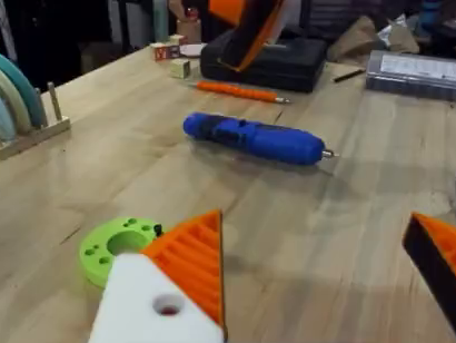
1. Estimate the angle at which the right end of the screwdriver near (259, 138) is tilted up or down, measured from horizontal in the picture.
Down by 13°.
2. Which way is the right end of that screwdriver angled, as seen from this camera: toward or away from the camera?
Toward.
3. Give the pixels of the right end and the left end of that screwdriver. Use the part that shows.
(335, 157) and (184, 120)
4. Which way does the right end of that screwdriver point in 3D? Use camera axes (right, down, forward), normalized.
(0.89, 0.25, -0.39)
